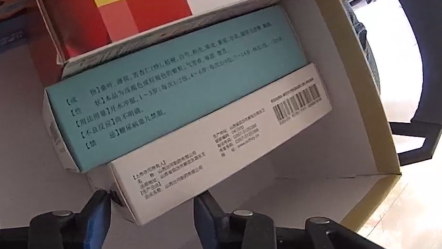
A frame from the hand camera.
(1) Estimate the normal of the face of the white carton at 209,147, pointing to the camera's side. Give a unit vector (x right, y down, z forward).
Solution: (0.50, -0.12, -0.86)
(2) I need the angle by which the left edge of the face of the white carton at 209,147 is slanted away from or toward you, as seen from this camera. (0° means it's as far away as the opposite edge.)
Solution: 28° toward
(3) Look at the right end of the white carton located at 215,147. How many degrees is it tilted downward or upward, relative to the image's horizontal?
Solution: 29° up
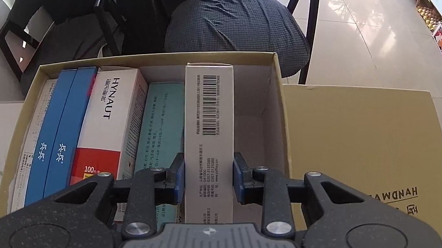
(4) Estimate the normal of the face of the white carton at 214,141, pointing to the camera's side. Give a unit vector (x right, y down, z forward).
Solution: (0.06, -0.09, -0.99)
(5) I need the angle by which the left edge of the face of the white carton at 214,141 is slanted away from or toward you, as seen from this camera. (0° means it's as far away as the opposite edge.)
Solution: 2° toward
